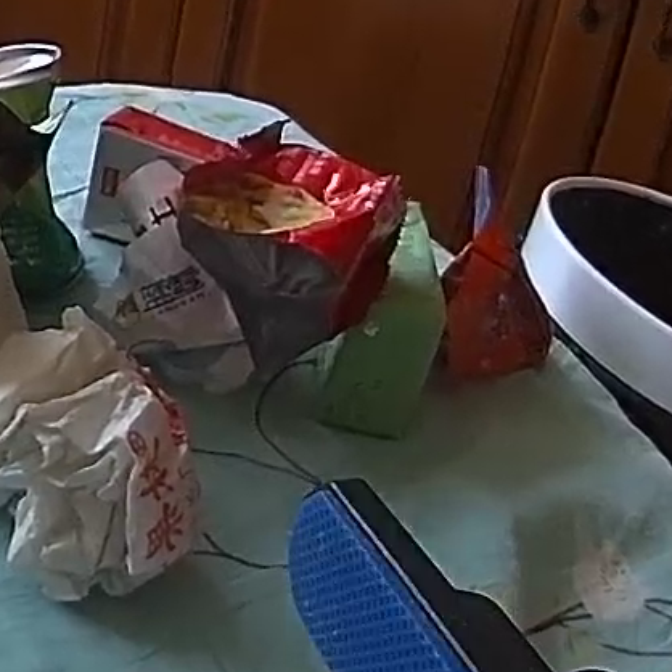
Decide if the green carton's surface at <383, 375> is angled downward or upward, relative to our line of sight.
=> Downward
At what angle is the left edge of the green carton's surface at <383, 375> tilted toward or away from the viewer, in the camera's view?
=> 6 degrees toward the viewer
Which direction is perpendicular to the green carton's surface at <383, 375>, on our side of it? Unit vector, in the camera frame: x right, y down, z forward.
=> [0.05, 0.49, -0.87]
